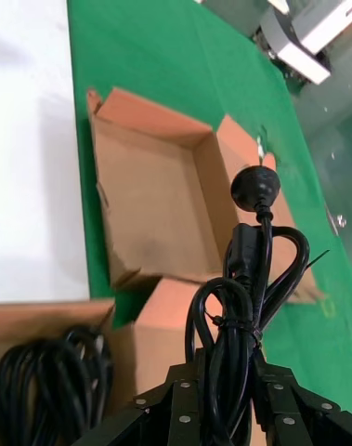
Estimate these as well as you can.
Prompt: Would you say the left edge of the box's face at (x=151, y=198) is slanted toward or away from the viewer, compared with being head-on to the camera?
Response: Toward the viewer.

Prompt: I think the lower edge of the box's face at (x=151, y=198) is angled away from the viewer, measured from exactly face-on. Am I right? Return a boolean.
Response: False

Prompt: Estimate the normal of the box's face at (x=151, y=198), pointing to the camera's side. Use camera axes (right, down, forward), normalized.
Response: [0.60, -0.43, -0.67]

